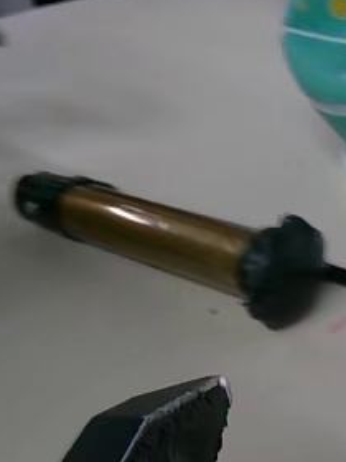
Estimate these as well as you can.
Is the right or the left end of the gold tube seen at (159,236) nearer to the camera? right
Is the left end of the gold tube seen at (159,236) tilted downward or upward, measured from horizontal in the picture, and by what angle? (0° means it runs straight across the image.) up by 18°
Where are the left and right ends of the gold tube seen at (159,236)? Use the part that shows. (59,204) and (250,265)
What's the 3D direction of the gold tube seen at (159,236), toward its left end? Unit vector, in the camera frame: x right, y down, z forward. x=-0.63, y=-0.19, z=0.75
